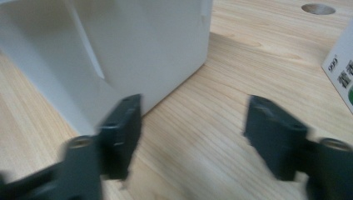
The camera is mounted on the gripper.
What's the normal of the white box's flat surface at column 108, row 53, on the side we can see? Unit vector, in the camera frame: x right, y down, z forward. (0.75, 0.45, -0.48)
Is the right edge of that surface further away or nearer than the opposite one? Further away.
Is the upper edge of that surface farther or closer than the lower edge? Closer.
